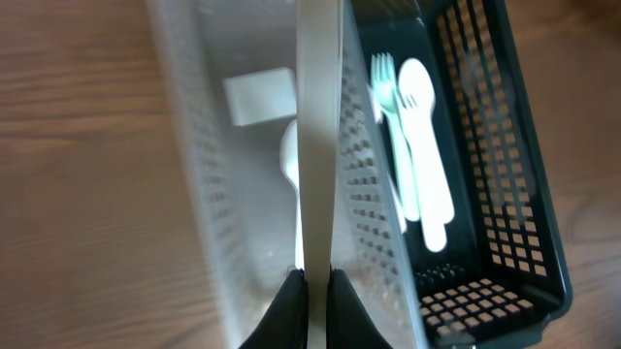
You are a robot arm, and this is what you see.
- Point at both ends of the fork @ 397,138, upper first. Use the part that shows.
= 376,54 and 416,220
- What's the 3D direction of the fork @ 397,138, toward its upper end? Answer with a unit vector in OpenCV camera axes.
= x=-0.23, y=-0.97, z=-0.01
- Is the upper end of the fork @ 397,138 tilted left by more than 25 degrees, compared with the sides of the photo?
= No.
